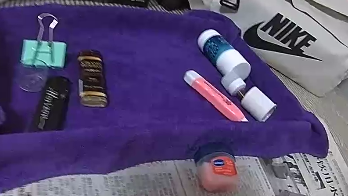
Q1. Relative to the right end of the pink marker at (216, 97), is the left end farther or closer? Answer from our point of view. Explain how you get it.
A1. Ends: left (185, 72); right (245, 124)
Axis, right to left (right, down, forward): x=-0.73, y=-0.62, z=0.30
Result: farther

